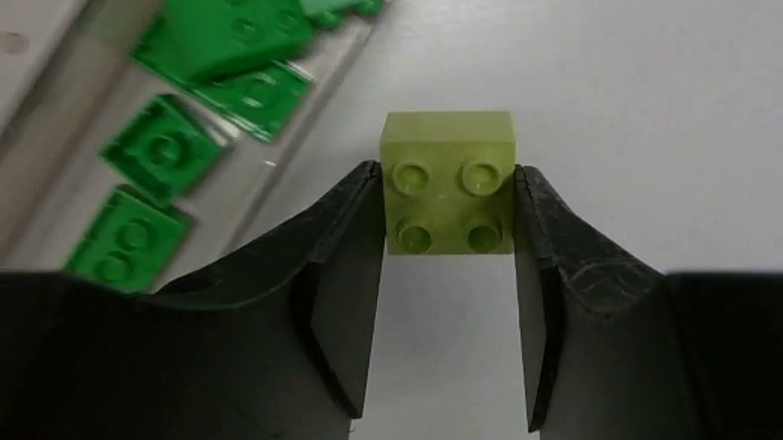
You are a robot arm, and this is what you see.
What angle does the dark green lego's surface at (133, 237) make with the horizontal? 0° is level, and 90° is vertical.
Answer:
2°
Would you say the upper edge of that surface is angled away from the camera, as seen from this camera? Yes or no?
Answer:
No
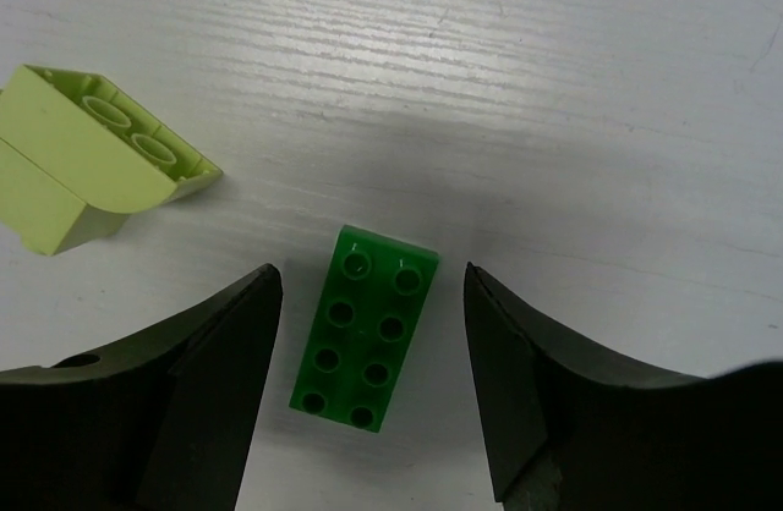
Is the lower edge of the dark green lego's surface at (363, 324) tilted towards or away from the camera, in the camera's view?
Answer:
Away
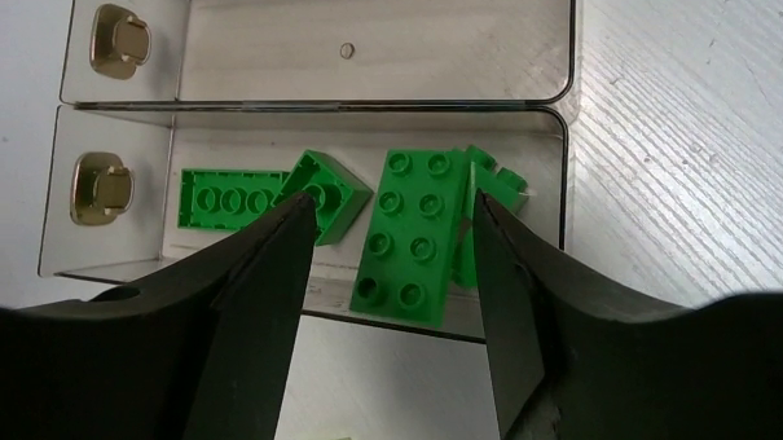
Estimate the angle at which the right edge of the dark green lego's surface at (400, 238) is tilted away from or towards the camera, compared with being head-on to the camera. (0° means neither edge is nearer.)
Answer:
Towards by 14°
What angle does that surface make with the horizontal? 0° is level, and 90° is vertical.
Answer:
18°
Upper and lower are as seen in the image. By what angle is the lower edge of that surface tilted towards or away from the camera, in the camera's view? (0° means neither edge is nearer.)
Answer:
Towards by 14°
